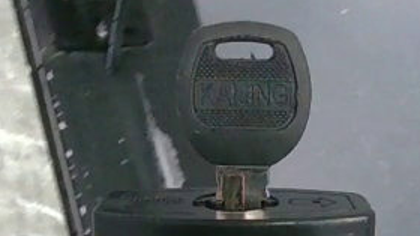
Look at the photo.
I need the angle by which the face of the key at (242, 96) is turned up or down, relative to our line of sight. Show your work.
Normal (right, down, forward): [-0.01, -0.03, -1.00]
Result: Up by 4 deg
